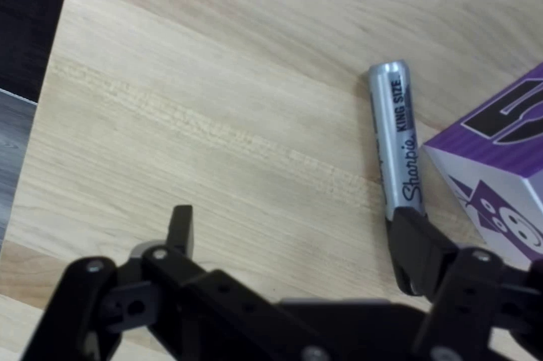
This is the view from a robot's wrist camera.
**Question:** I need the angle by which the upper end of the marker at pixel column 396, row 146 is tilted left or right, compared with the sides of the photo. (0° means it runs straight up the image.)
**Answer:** Left by 8°.

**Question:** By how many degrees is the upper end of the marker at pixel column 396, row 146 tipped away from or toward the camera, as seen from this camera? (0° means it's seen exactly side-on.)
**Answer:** Toward the camera by 10°.

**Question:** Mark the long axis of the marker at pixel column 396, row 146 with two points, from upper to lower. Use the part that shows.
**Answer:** column 385, row 62 and column 407, row 229

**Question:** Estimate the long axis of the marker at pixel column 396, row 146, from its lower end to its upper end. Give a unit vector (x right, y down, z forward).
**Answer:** [-0.19, -0.96, -0.21]

